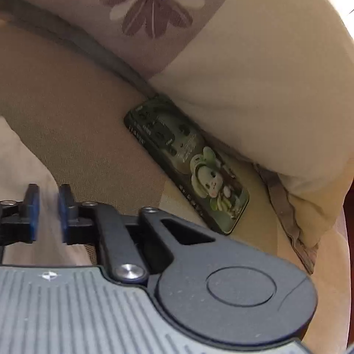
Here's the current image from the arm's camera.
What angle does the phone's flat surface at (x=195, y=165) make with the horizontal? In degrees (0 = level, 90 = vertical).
3°
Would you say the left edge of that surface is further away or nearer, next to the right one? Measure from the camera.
nearer
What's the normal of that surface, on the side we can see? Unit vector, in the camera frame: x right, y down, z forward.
x=0.57, y=-0.44, z=-0.69
